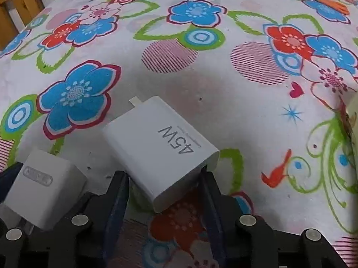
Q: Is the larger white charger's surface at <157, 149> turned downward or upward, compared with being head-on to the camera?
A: up
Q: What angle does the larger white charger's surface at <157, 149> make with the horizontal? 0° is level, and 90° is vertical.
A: 2 degrees
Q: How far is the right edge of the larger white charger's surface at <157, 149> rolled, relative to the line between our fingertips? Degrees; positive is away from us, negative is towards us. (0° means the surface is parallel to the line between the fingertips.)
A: -6
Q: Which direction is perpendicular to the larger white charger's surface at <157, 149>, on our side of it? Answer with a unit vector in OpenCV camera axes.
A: (-0.05, -0.55, -0.83)
